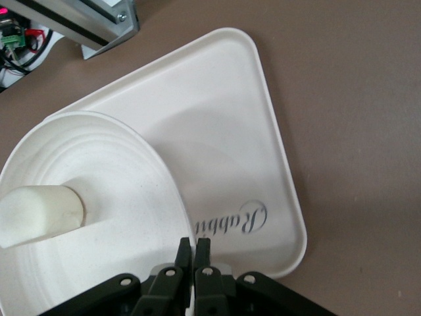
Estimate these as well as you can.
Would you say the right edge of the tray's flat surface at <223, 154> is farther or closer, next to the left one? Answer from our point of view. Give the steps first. Normal (right, down, forward): x=-0.41, y=-0.02, z=-0.91
Result: Closer.
